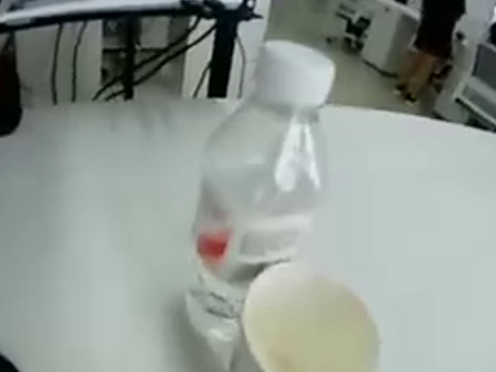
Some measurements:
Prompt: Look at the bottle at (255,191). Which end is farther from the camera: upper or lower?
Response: Lower.

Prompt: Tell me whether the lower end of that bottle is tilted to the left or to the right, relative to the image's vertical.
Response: Left.

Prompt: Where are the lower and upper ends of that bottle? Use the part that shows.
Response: (201,334) and (303,47)

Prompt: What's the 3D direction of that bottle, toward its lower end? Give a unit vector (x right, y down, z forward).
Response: x=-0.29, y=0.85, z=0.43

